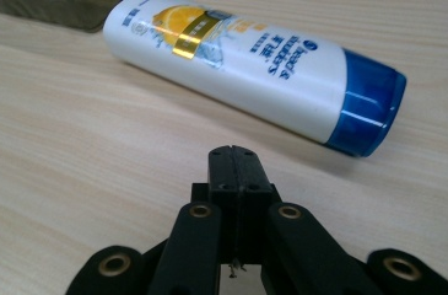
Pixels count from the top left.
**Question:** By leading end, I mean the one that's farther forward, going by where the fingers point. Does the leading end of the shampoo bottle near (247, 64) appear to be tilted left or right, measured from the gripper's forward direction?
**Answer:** left

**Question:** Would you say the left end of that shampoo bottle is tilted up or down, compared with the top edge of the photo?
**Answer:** up

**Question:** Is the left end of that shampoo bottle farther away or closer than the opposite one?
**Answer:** farther away

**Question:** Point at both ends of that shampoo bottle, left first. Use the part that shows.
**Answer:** (106, 15) and (396, 118)

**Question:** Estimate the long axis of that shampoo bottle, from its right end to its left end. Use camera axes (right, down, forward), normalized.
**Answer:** x=-0.87, y=-0.42, z=0.27

